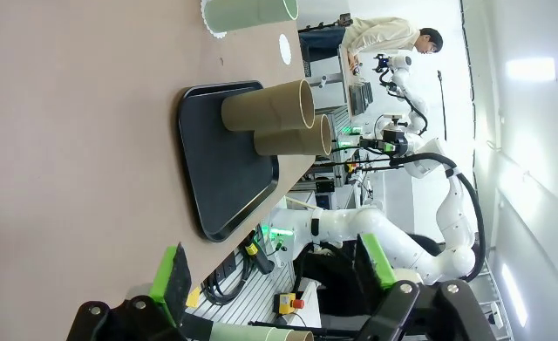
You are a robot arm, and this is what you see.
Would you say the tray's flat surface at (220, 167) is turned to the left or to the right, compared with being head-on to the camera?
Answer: Right.
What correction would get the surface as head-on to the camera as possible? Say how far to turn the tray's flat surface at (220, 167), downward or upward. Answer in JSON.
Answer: {"turn": "down", "degrees": 5}
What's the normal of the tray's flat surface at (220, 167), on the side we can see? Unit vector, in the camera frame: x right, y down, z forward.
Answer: [0.92, -0.05, -0.38]
